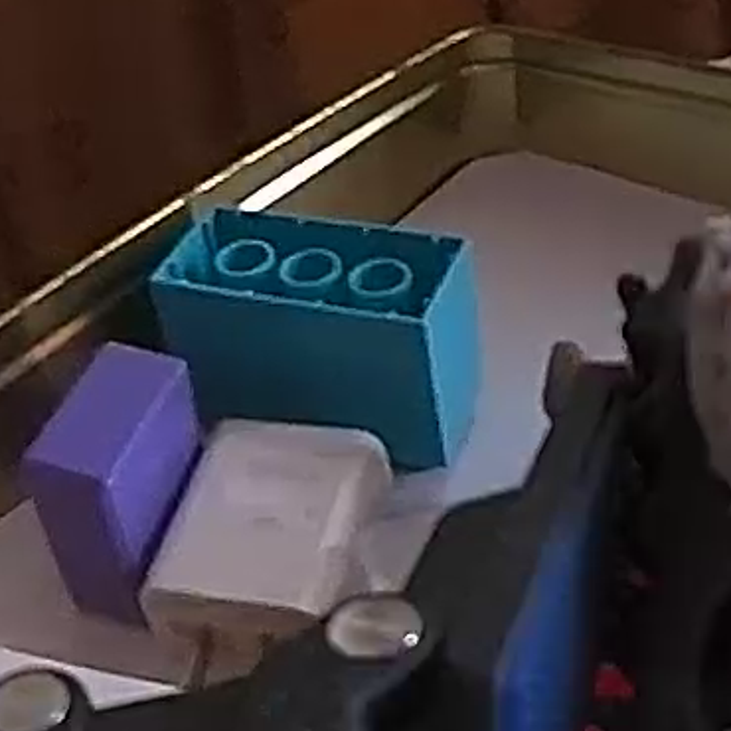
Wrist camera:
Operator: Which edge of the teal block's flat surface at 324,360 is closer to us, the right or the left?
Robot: right
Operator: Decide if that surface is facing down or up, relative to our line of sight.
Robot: down
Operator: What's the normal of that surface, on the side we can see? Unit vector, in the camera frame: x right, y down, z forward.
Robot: x=-0.36, y=0.54, z=-0.76
